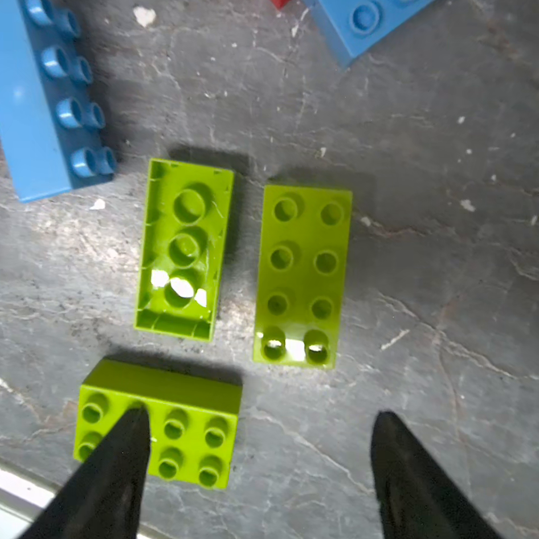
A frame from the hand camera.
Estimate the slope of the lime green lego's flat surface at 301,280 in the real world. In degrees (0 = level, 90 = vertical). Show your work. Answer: Normal (right, down, forward): x=-0.03, y=0.23, z=-0.97
Up: x=-0.03, y=0.29, z=-0.96
Result: 4°
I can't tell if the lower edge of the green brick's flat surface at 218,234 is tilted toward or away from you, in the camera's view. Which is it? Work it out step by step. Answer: Normal (right, down, forward): x=-0.02, y=0.31, z=-0.95
Result: Away
